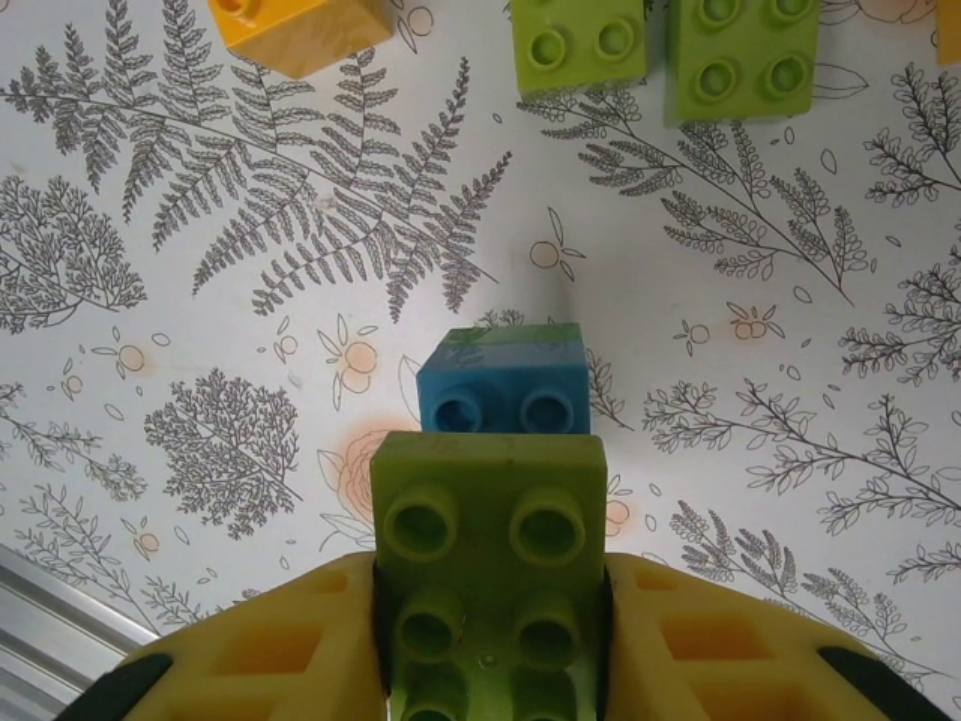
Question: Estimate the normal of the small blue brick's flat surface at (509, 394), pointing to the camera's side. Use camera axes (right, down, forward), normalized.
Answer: x=-0.13, y=0.22, z=-0.97

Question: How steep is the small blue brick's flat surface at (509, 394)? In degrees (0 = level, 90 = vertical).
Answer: 3°.

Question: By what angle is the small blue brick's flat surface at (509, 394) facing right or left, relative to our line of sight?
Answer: Left by 5°.

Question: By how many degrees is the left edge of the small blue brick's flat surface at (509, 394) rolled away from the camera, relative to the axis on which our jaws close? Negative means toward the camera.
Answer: 7

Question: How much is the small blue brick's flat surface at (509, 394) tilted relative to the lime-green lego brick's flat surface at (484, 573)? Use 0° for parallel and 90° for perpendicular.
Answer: 3°.

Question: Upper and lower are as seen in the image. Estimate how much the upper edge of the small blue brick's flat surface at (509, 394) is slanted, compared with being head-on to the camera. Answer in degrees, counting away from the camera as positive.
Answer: -16

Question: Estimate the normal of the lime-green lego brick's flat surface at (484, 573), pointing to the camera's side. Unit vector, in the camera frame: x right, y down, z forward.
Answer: x=-0.08, y=0.21, z=-0.98

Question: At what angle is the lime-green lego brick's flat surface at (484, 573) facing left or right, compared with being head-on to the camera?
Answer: Left by 5°.

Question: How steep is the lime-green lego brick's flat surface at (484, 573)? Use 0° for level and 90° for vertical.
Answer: 4°.

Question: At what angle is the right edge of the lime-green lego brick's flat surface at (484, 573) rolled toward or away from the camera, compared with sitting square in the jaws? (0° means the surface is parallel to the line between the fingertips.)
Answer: Toward the camera by 4°.

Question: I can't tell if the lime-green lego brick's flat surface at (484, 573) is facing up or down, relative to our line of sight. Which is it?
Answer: Down.

